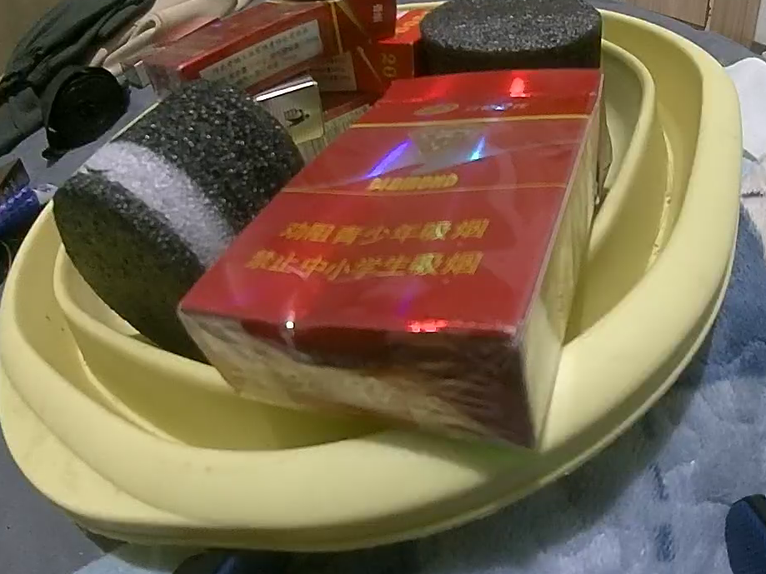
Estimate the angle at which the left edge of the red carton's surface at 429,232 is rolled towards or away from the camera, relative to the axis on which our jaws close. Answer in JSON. {"direction": "away", "degrees": 6}
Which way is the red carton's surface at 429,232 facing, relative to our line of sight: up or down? Up
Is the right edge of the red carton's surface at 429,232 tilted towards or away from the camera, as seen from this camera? Towards
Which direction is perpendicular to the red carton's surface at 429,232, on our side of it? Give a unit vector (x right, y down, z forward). (-0.26, -0.73, -0.63)
